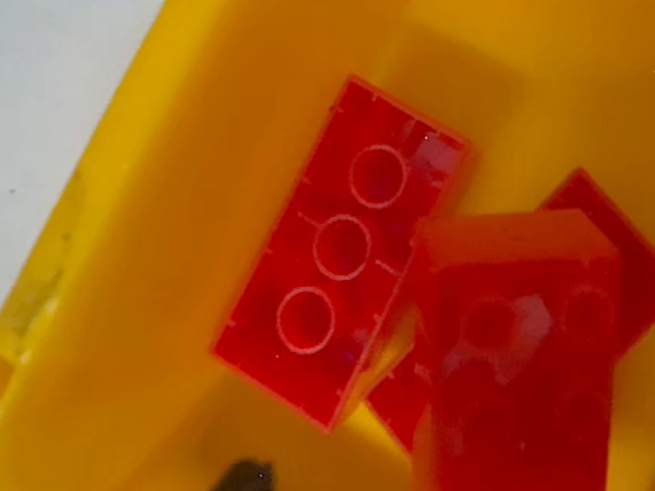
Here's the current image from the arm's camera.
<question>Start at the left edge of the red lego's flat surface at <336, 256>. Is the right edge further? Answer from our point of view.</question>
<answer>nope</answer>
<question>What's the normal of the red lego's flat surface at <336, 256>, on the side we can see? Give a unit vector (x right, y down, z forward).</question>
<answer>x=-0.32, y=0.03, z=-0.95</answer>
